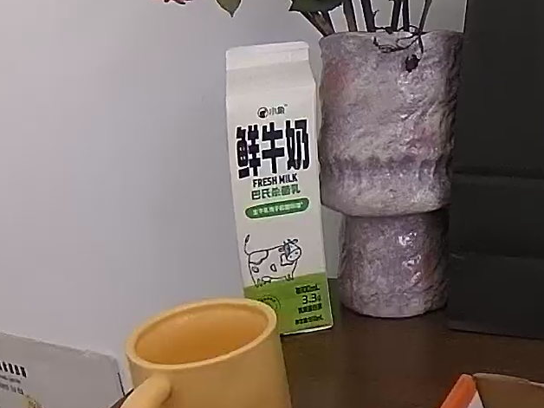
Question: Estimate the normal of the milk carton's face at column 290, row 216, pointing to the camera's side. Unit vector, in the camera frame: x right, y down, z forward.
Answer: x=0.08, y=0.18, z=-0.98

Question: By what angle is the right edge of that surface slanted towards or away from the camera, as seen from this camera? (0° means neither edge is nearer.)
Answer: away from the camera by 7 deg

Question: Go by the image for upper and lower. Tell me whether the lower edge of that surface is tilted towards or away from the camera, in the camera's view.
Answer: away from the camera

